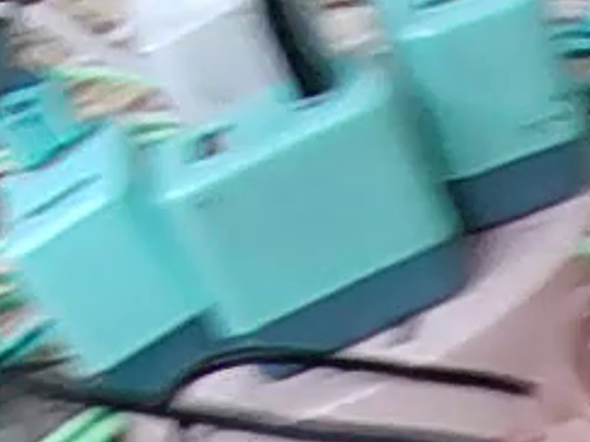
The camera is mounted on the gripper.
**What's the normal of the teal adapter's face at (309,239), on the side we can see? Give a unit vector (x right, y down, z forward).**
[0.15, 0.45, -0.88]

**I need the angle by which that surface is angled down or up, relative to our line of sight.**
28 deg down

